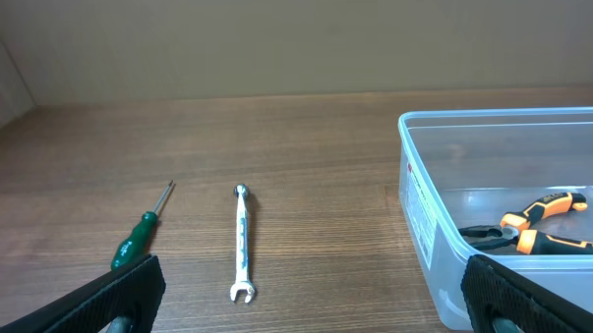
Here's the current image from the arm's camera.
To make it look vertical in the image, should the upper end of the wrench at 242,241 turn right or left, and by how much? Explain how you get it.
Ends: upper 241,184; lower 242,303
Result: 0°
